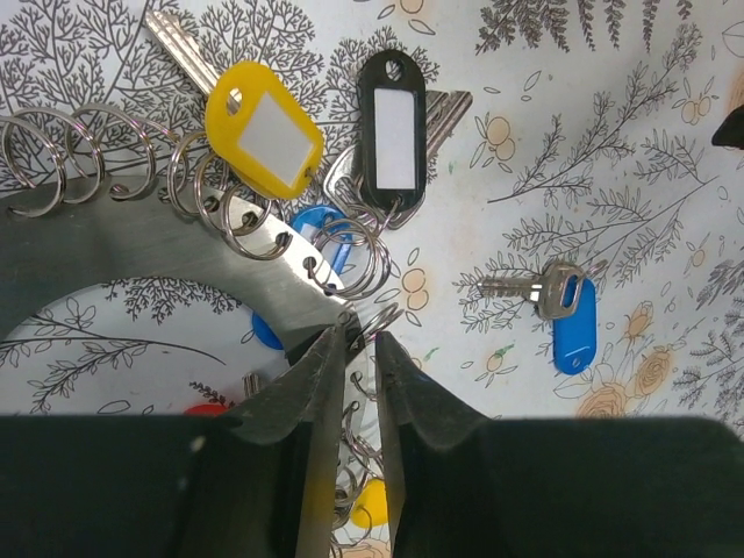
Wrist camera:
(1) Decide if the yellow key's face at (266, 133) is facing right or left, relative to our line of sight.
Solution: right
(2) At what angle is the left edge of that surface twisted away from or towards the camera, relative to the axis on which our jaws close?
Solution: towards by 55 degrees
